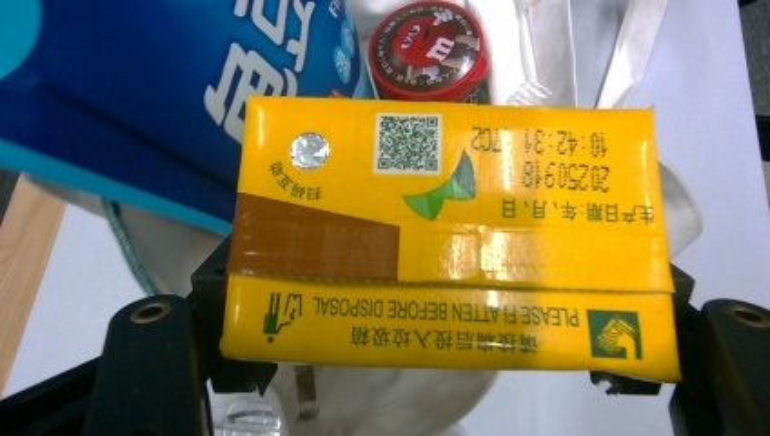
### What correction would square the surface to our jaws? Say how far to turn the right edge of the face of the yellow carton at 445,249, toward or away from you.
turn it away from me by 1 degree

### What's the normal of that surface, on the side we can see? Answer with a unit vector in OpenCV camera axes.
(-0.02, -0.21, -0.98)

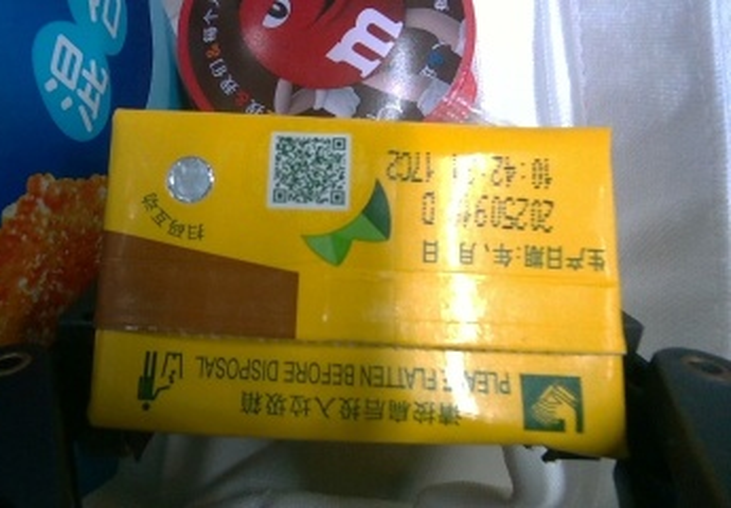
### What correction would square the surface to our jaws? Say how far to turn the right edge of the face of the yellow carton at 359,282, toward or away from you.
0 degrees

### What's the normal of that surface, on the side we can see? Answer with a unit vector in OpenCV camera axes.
(0.18, -0.10, -0.98)

